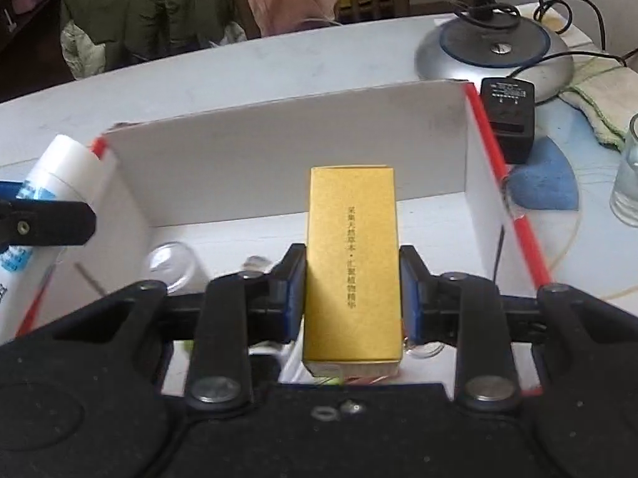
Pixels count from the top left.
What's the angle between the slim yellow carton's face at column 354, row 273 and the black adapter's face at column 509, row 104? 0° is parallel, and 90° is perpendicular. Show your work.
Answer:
Normal (right, down, forward): [-0.07, -0.47, -0.88]
Other normal: [-0.17, -0.59, -0.79]
Result: 10 degrees
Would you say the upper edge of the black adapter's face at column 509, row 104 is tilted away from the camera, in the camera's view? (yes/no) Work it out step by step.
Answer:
Normal (right, down, forward): [-0.17, -0.59, -0.79]
Result: yes
